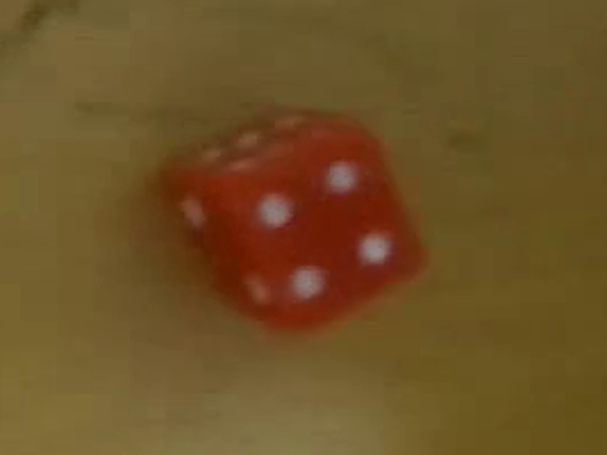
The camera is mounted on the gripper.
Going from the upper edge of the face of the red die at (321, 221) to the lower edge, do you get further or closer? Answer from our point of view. Further
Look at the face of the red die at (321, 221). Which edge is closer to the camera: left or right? The left edge
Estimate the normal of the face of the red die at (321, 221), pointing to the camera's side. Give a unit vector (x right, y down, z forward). (0.29, 0.17, -0.94)
